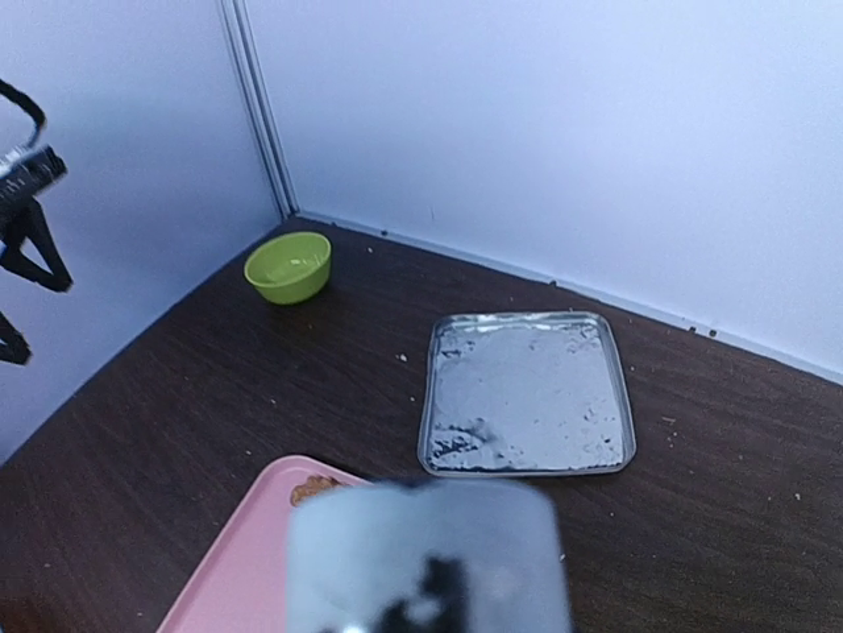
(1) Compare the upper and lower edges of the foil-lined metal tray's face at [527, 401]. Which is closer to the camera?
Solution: the lower edge
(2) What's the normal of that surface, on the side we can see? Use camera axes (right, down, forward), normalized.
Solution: (-0.12, -0.73, -0.67)
